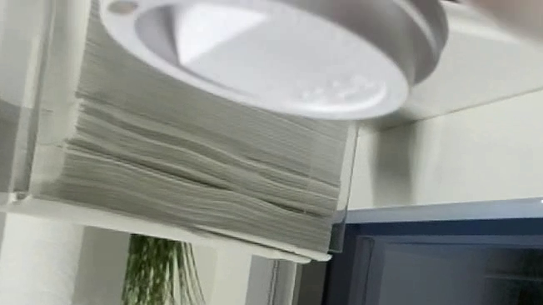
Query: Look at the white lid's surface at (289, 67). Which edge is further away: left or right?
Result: Left.
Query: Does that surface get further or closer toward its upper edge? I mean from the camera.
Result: Closer.
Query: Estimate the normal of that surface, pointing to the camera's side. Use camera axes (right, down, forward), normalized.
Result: x=-0.15, y=0.96, z=-0.23
